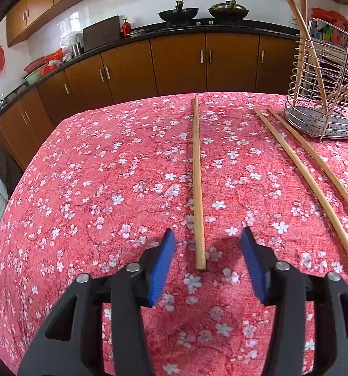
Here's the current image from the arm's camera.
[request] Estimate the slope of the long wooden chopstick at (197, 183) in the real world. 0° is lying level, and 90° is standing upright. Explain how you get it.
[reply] Ends: upper (195, 96); lower (201, 270)
Axis, lower to upper (right, down, forward): (0.06, -0.79, 0.62)
Up: (-0.17, -0.61, -0.77)
Result: 0°
